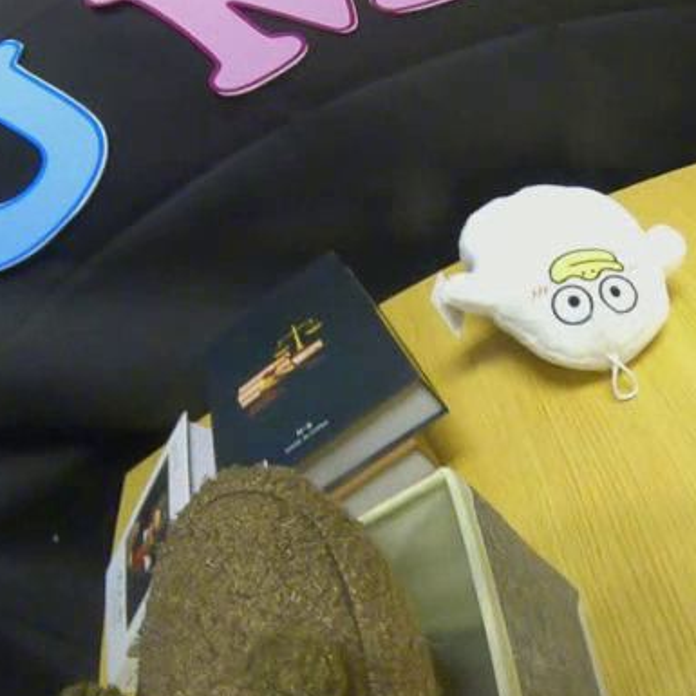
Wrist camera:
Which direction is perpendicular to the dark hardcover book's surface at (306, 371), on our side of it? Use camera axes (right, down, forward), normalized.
(-0.58, -0.63, -0.51)
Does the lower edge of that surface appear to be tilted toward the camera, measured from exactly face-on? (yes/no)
yes
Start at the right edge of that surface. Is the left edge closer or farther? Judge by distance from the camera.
farther
